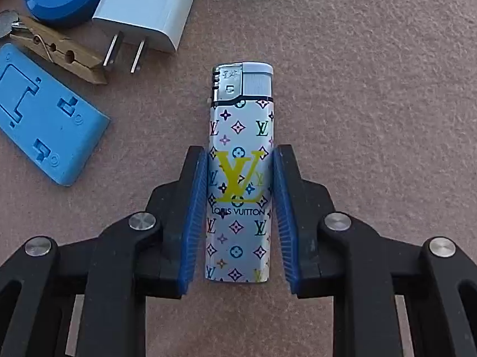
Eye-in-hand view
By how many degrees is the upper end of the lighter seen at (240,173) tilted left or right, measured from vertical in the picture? Right by 3°
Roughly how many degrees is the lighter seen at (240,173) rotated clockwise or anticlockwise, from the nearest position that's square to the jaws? Clockwise by 3°
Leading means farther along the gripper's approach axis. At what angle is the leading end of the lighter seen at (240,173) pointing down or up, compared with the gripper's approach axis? Up by 59°
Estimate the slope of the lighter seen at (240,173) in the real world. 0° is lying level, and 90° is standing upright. 3°
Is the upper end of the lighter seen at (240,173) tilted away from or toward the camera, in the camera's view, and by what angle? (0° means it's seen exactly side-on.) Toward by 2°
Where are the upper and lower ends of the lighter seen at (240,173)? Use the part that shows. (245,62) and (234,282)
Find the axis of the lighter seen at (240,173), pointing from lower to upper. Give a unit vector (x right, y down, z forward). [0.05, -1.00, -0.05]
